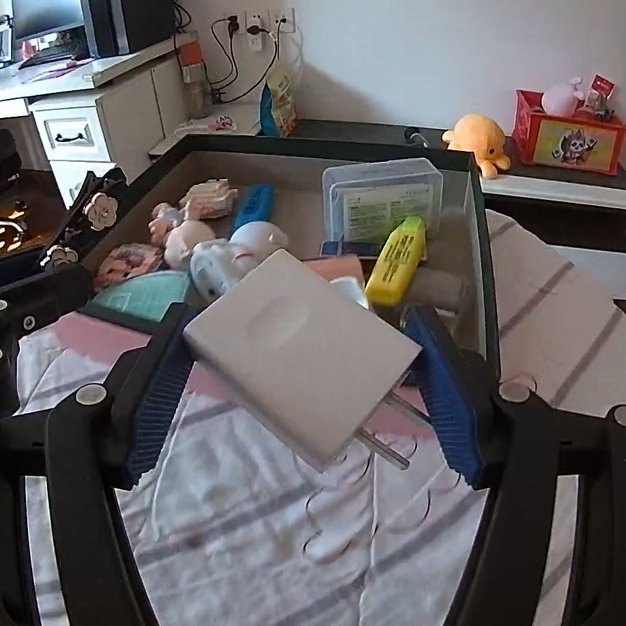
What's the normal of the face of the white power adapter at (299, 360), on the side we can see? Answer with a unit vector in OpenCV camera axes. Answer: x=0.01, y=-0.48, z=-0.88
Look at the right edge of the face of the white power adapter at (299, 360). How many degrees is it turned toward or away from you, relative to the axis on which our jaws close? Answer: Toward me by 1 degree.
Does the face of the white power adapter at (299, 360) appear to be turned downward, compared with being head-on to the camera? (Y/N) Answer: N
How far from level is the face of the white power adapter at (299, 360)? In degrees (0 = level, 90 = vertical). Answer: 14 degrees.
